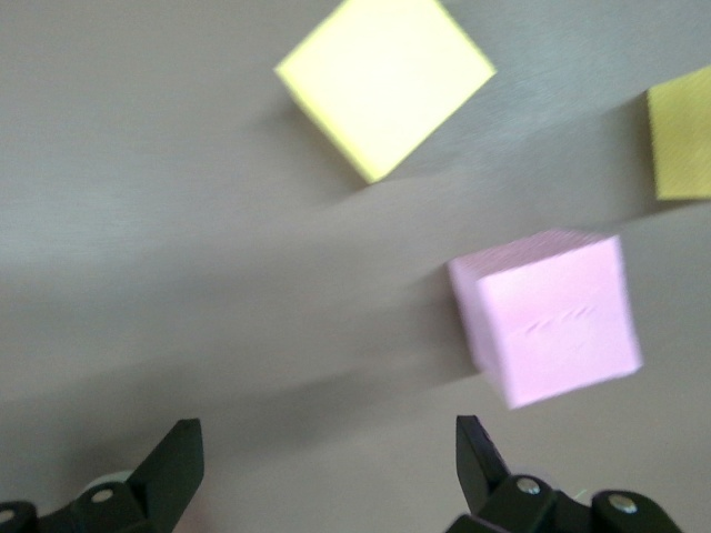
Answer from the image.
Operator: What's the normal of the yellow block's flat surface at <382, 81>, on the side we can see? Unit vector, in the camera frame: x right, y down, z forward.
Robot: (-0.01, 0.18, -0.98)
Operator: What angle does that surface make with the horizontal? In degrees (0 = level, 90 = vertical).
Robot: 2°
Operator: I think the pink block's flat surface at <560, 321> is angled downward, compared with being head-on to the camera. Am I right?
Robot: yes
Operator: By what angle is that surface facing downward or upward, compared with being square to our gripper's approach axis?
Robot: 2° down
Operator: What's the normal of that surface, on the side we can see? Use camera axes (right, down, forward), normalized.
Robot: (-0.03, 0.14, -0.99)
